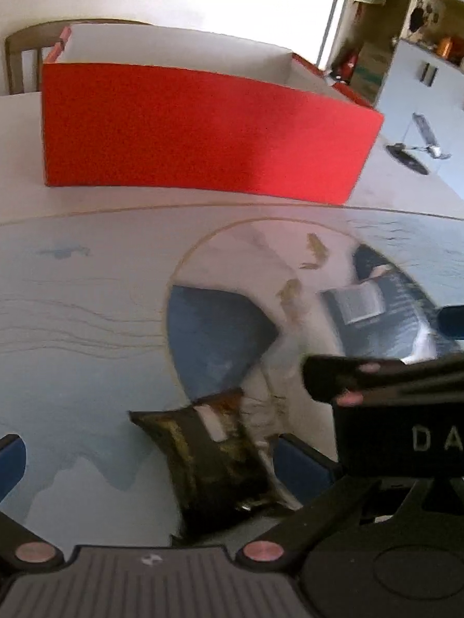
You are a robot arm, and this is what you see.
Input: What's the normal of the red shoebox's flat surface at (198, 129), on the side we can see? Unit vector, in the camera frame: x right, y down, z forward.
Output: x=0.20, y=0.80, z=-0.56
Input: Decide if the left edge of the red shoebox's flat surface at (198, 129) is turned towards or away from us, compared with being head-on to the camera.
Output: towards us
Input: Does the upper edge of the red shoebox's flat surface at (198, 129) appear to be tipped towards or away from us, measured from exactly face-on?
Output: towards us
